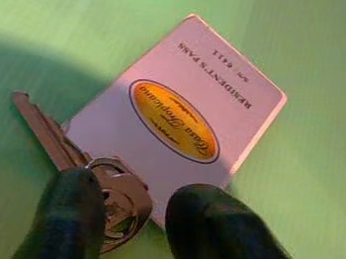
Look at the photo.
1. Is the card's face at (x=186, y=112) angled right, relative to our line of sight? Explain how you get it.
Normal (right, down, forward): (0.49, -0.45, -0.75)
Result: yes
